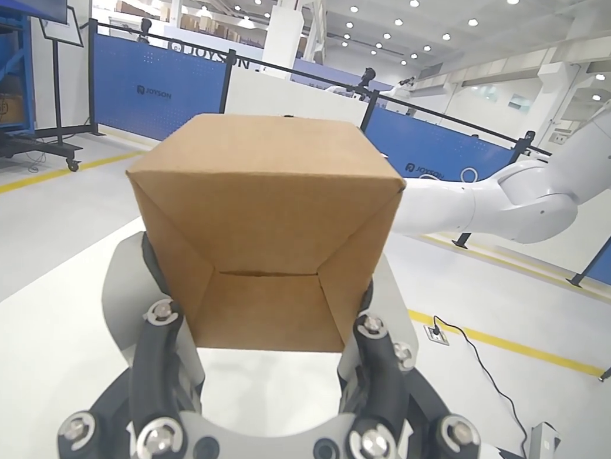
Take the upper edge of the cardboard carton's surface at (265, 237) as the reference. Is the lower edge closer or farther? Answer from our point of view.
Farther.
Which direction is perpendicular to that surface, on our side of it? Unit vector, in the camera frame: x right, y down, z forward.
[0.06, 0.55, -0.84]
